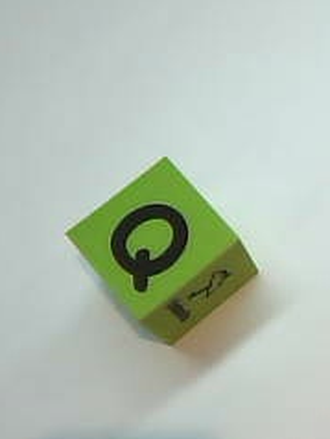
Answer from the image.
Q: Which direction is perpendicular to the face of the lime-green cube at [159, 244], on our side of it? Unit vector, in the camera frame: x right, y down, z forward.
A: [-0.26, -0.32, -0.91]
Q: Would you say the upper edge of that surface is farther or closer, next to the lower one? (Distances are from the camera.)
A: Farther.
